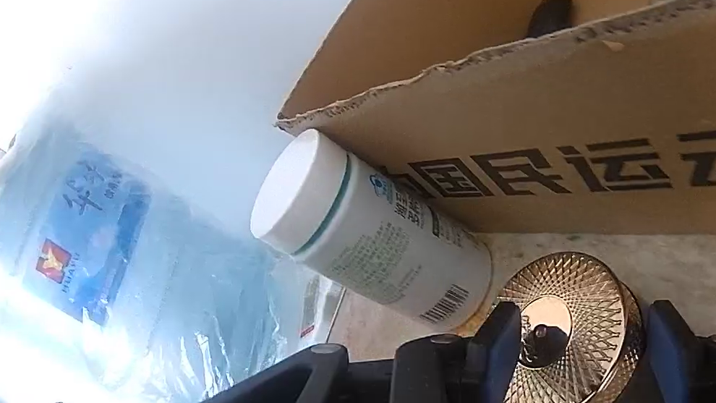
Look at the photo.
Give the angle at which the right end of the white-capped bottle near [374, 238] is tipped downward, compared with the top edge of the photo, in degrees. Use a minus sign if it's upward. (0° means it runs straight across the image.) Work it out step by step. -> Ends: right [482, 301]; left [269, 171]
Result: 32
